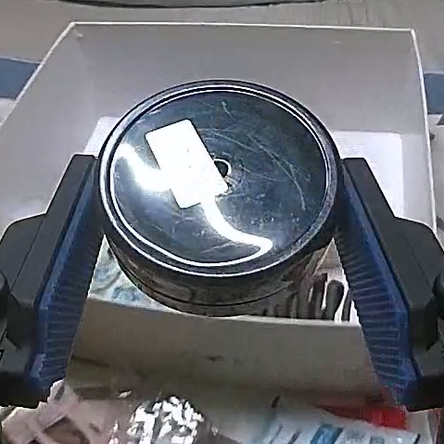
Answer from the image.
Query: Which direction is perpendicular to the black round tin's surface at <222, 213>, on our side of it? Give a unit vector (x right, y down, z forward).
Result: [-0.02, -0.43, -0.90]
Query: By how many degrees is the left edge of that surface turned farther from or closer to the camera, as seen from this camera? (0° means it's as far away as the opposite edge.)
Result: 1° farther.
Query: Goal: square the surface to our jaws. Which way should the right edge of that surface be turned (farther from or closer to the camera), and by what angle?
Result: Turn it 1° farther from the camera.
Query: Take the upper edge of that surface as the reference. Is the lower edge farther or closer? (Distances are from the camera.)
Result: Closer.
